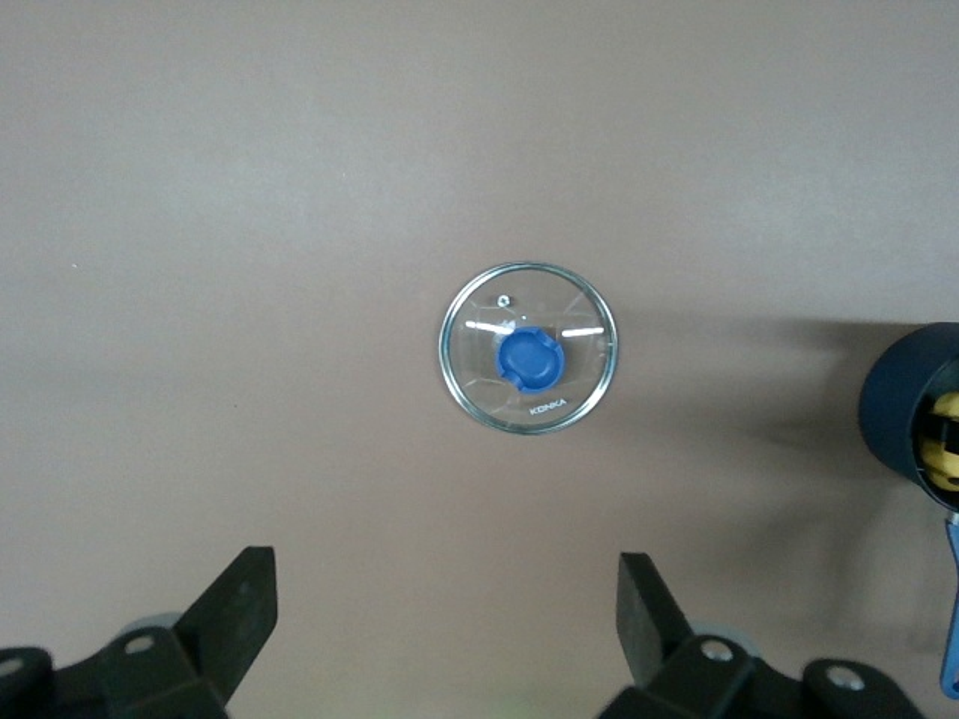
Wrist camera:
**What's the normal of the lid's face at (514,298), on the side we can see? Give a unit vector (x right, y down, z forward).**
x=-0.04, y=0.19, z=-0.98

